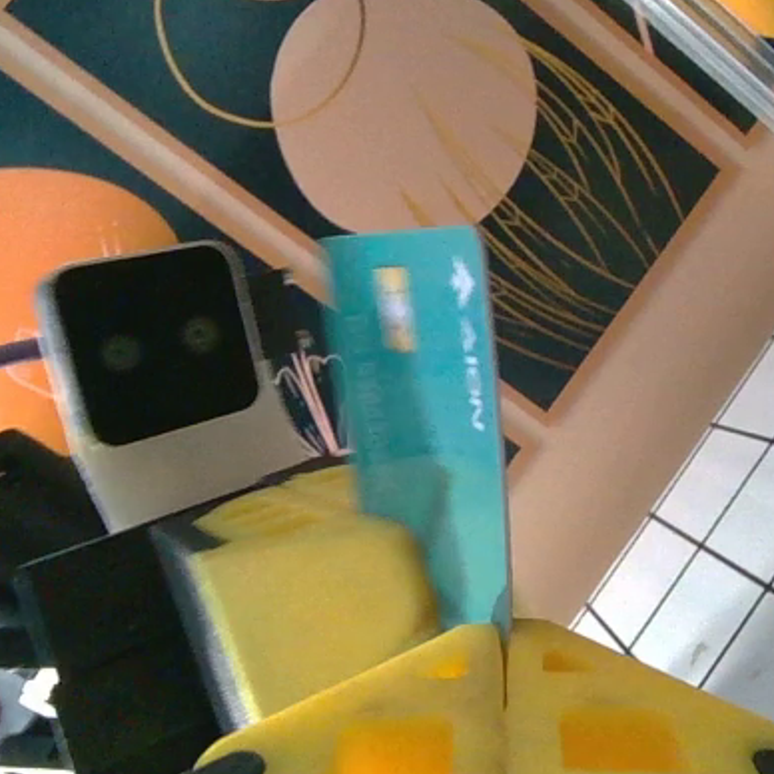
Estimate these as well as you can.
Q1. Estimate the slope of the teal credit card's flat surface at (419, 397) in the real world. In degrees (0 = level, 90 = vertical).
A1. 57 degrees.

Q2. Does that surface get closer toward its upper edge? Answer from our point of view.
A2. Yes.

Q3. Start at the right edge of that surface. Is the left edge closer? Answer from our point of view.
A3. No.

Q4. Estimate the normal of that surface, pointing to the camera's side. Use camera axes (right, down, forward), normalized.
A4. [-0.84, 0.30, -0.45]

